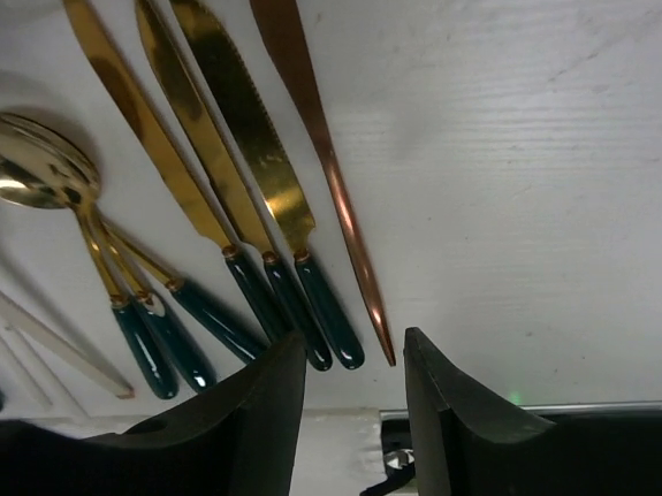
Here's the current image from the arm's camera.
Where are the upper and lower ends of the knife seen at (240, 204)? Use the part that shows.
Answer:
(132, 1) and (328, 368)
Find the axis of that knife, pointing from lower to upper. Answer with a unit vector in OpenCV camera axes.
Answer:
x=-0.32, y=-0.77, z=-0.55
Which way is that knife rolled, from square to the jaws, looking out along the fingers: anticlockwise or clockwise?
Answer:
Anticlockwise
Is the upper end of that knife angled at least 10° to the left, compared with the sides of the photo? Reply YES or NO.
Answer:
YES
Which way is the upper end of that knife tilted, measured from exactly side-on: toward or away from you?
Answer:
Toward
